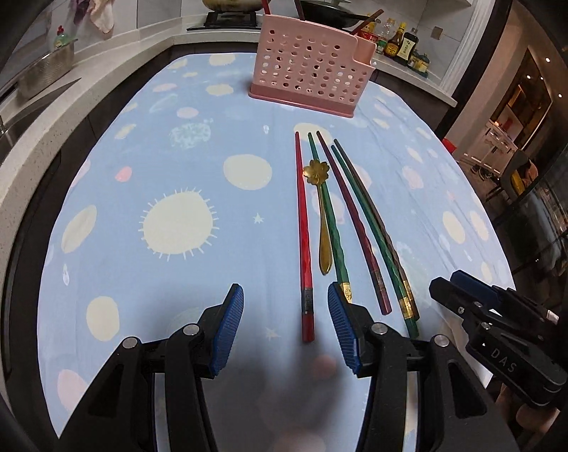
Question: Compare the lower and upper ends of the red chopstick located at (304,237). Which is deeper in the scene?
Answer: Upper

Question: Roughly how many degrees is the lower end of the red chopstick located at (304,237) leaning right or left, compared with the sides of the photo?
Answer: 3 degrees right

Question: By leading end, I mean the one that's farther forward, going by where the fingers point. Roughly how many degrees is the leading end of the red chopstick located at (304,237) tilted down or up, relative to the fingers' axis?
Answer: 43 degrees up

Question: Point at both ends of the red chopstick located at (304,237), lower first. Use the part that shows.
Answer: (307,342) and (296,131)

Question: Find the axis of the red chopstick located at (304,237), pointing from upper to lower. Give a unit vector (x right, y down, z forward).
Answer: (0.00, 0.84, -0.54)

